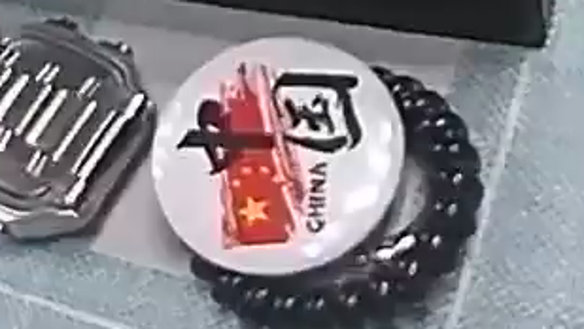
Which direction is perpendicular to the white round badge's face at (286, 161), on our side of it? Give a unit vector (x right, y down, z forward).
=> [-0.21, -0.35, -0.91]
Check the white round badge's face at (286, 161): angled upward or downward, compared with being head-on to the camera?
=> up
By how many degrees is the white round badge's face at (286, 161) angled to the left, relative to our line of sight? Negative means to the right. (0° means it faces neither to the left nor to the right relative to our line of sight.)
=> 13
